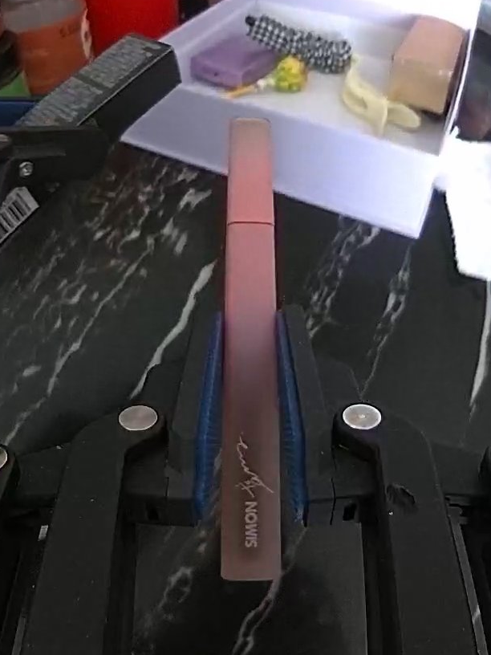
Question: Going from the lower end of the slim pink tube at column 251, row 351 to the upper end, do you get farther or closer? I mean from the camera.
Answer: farther

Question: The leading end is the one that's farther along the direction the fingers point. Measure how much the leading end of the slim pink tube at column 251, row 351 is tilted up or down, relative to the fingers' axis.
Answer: up by 40 deg

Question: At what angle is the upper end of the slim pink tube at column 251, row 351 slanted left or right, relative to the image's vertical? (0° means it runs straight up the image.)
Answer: 0 deg

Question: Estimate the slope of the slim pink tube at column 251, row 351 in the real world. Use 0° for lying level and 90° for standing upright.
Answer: 14 deg

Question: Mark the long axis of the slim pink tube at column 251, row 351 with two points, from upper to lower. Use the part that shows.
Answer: column 249, row 119 and column 252, row 580

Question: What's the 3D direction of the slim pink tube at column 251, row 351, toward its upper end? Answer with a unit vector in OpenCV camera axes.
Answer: (0.00, -0.95, 0.32)

